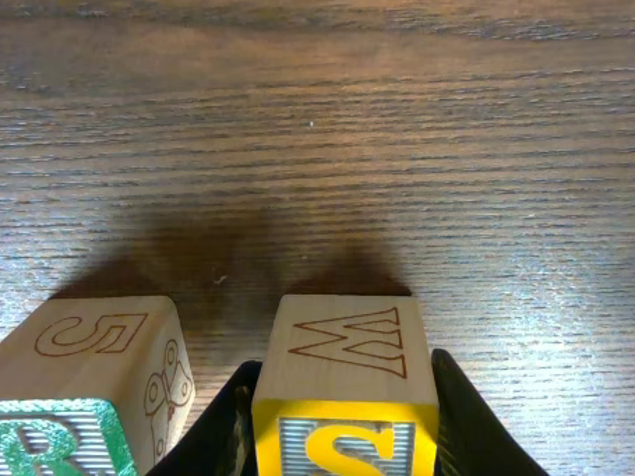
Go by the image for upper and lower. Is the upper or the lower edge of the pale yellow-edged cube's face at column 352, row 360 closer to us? lower
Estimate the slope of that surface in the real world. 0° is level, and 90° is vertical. 87 degrees
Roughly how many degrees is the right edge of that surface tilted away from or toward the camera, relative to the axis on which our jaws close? 0 degrees
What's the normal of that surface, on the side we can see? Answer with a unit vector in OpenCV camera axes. (-0.01, -0.89, -0.46)
